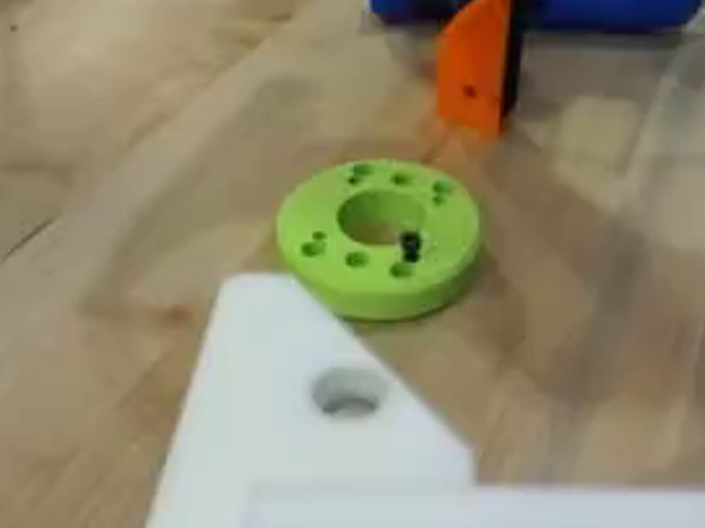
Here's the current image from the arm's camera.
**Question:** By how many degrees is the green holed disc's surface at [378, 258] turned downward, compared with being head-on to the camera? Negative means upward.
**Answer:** -47

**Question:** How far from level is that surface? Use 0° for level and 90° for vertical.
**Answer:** 1°.

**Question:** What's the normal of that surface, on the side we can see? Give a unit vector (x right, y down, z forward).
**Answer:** x=-0.01, y=-0.72, z=-0.69

